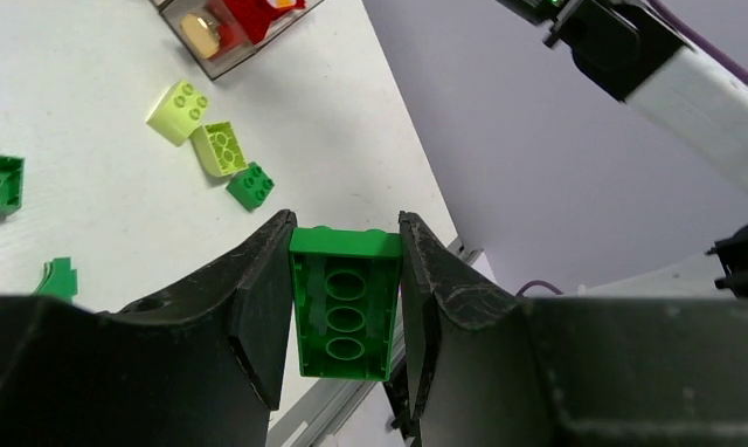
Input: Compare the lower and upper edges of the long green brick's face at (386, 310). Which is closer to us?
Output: Upper
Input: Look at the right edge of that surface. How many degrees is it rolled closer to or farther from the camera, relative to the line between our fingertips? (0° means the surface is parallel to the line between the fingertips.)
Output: Closer by 1°
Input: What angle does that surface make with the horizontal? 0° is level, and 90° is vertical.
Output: 73°
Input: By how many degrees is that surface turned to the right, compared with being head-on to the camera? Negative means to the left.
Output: 0
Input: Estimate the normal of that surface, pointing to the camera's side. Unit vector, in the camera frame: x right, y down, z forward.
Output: [-0.01, 0.59, -0.81]
